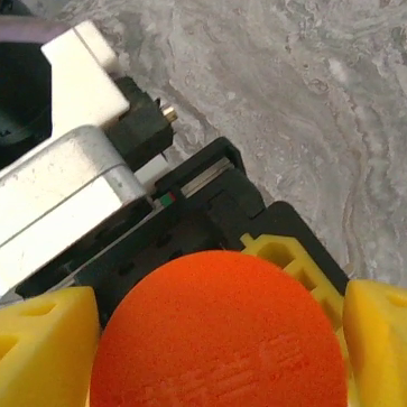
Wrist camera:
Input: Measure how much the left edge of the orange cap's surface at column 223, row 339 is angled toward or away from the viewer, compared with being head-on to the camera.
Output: 0 degrees
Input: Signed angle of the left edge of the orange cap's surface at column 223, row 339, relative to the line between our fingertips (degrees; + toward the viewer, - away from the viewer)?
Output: 0
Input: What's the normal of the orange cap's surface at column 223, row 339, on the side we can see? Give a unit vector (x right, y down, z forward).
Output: x=-0.04, y=-0.40, z=-0.91
